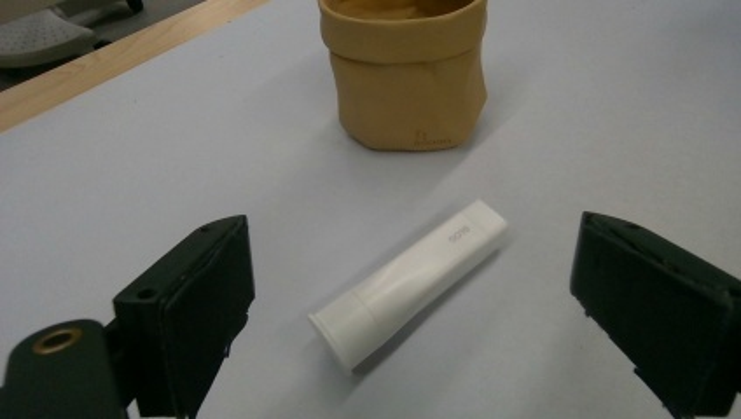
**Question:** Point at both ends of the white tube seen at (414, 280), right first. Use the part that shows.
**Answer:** (499, 214) and (328, 346)

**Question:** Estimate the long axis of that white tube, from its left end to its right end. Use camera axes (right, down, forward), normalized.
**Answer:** [0.78, -0.50, 0.38]

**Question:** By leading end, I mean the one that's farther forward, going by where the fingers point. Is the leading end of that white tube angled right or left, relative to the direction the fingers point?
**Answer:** Right.

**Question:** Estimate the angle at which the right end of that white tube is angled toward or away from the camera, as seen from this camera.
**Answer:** Away by 23 deg.

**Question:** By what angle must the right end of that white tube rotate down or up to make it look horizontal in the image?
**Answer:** Turn it down by 38 deg.

